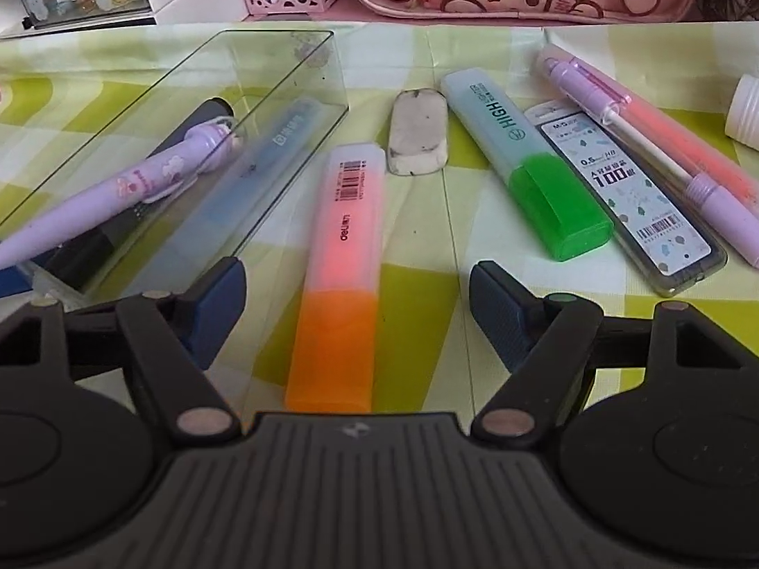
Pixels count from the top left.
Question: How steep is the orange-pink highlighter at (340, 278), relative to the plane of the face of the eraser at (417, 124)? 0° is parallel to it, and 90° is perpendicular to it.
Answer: 1°

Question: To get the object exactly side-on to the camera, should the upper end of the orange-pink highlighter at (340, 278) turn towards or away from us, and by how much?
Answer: turn it towards us by 38°

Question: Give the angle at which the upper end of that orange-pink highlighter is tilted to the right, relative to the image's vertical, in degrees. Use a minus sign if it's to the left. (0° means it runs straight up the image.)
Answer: 7

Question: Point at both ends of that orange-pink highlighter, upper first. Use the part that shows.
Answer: (356, 141) and (324, 415)

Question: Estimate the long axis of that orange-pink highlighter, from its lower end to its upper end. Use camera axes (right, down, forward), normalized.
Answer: [0.04, -0.82, 0.57]

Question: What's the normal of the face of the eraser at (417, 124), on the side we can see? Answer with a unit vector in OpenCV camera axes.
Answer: [-0.21, -0.58, -0.79]

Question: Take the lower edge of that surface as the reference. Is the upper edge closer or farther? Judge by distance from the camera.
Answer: farther

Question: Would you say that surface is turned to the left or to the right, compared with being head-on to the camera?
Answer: to the left

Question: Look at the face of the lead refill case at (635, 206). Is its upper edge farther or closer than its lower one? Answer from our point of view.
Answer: farther

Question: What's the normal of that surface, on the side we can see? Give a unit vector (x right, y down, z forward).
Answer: [-0.16, -0.59, -0.80]

